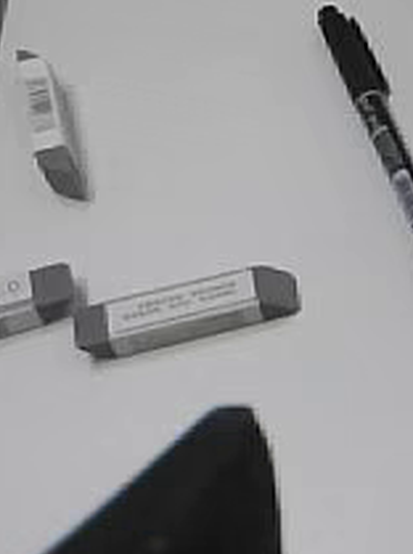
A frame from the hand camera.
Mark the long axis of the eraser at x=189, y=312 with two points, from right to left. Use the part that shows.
x=296, y=286 and x=75, y=339
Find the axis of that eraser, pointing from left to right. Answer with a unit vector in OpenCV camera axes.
x=0.97, y=-0.23, z=-0.10
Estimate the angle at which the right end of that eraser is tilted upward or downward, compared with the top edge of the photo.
14 degrees up
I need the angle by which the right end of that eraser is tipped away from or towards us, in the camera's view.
6 degrees towards
